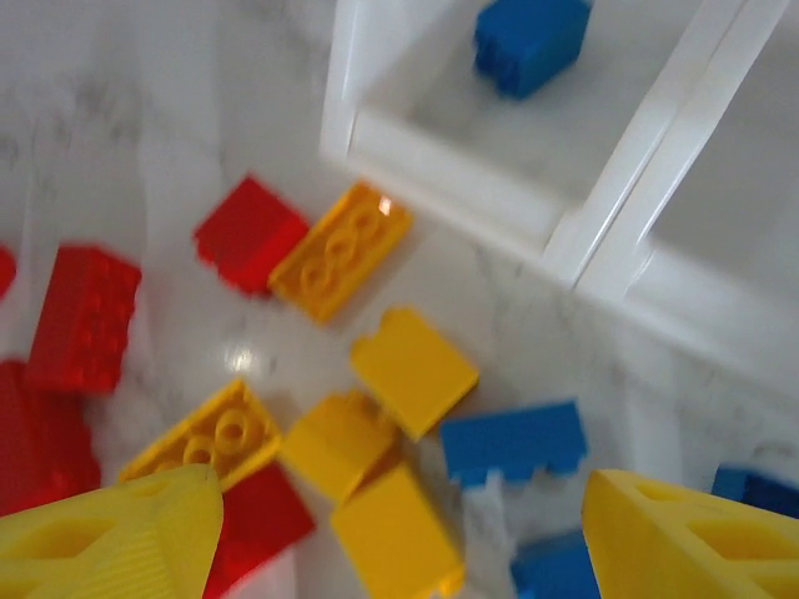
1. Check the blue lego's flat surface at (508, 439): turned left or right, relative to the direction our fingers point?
left
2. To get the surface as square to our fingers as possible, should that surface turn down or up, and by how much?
turn it 41° down
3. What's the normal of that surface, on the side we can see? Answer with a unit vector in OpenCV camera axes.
[-0.15, -0.28, -0.95]
